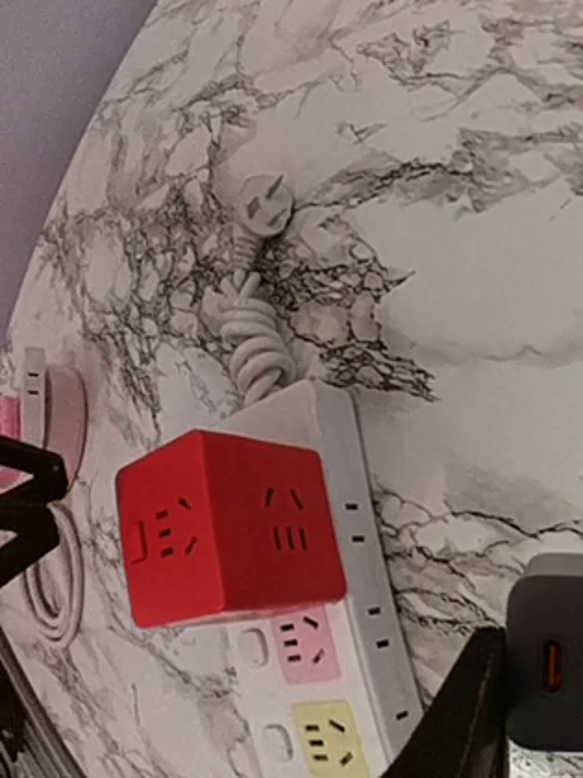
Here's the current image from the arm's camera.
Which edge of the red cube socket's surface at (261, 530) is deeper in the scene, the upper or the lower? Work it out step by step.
Normal (right, down, forward): (0.70, -0.33, -0.63)
Result: upper
